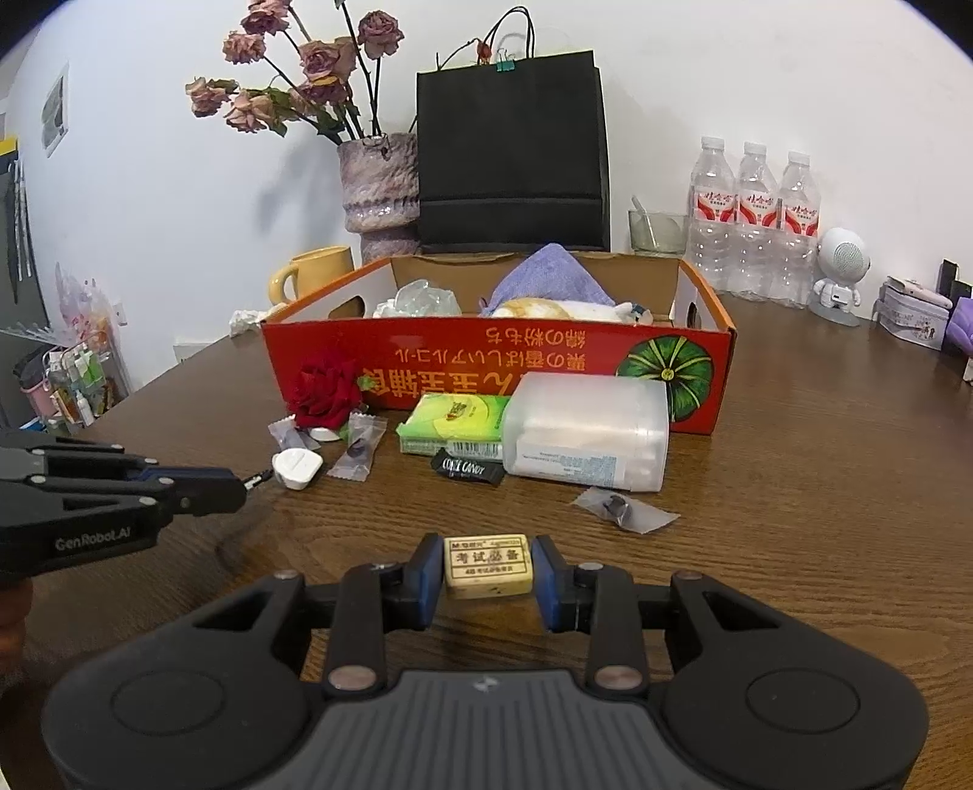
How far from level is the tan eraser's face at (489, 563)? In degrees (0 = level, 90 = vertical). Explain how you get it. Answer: Normal (right, down, forward): x=0.00, y=-0.90, z=-0.44
Up: x=-0.07, y=-0.88, z=-0.47
Result: 5 degrees
